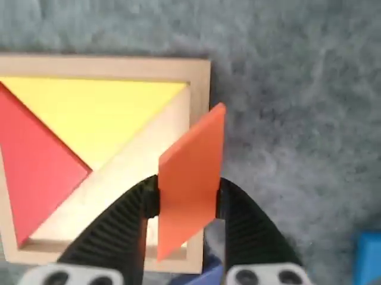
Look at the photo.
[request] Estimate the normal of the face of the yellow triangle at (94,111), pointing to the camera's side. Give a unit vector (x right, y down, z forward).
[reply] x=-0.07, y=0.25, z=-0.96
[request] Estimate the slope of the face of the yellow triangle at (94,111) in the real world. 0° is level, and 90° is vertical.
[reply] 1°
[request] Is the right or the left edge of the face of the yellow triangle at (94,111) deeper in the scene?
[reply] left
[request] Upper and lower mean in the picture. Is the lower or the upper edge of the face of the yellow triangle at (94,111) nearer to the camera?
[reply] upper
